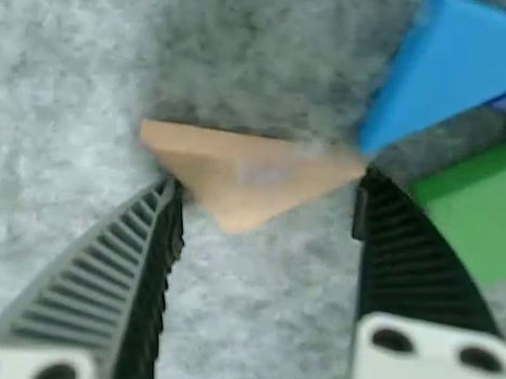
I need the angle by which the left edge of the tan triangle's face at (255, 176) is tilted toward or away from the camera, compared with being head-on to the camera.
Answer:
11° toward the camera
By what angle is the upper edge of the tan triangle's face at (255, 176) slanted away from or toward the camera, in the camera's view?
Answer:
36° toward the camera
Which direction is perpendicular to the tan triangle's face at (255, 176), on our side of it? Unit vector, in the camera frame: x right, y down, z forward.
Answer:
x=0.14, y=0.60, z=-0.79
